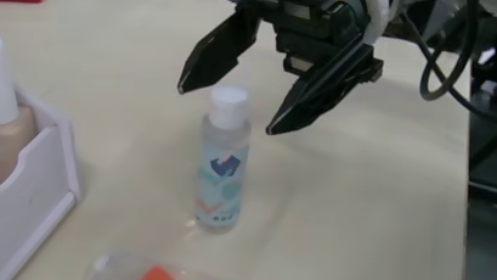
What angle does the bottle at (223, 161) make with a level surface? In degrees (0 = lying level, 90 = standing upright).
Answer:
85°
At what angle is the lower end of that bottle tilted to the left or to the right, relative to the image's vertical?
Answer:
left by 6°
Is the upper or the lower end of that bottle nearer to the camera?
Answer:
upper
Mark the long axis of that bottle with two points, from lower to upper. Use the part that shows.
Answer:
(216, 232) and (231, 85)
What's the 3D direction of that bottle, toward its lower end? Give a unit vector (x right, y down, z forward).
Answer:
x=-0.12, y=0.88, z=0.46
